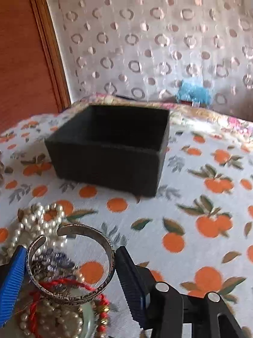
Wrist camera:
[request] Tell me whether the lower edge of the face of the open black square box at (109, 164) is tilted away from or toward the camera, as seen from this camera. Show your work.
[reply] Normal (right, down, forward): x=-0.29, y=0.58, z=-0.76
Result: away from the camera
